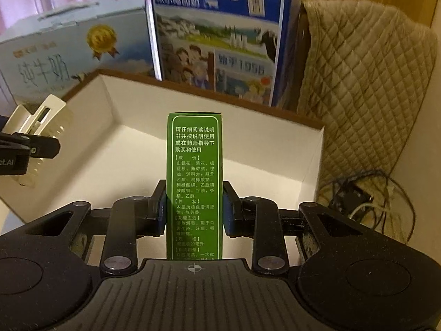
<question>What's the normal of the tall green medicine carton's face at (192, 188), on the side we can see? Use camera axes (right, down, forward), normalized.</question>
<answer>(0.15, -0.07, -0.99)</answer>
